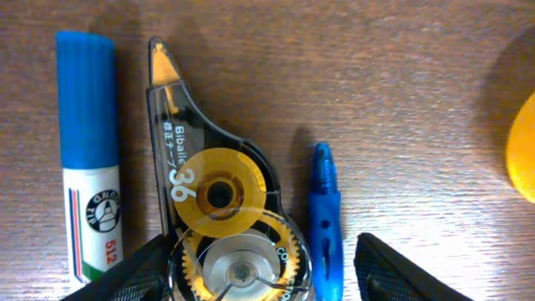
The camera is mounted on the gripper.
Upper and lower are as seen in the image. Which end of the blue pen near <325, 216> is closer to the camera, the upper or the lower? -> upper
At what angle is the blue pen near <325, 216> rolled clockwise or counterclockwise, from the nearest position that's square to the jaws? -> CCW by 5 degrees
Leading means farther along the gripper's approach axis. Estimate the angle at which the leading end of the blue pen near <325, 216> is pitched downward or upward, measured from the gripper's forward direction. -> up by 73 degrees
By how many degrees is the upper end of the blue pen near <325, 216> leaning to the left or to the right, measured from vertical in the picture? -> left by 2 degrees
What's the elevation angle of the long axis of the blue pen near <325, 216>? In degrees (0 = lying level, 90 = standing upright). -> 0 degrees
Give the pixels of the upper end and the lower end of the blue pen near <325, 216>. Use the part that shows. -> <322, 142> and <328, 300>
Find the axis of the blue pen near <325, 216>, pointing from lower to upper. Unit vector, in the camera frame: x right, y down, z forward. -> (-0.08, -0.98, -0.16)
